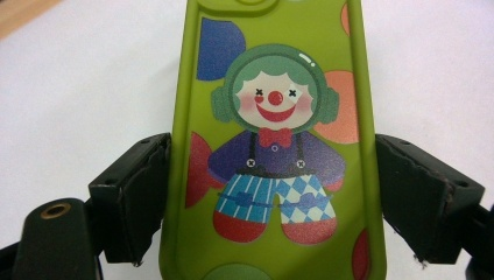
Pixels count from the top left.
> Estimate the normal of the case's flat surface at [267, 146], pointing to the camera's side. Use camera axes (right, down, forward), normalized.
x=-0.01, y=-0.25, z=-0.97
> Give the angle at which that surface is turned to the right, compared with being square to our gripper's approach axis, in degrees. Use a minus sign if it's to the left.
-1
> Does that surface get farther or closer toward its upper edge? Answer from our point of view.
farther
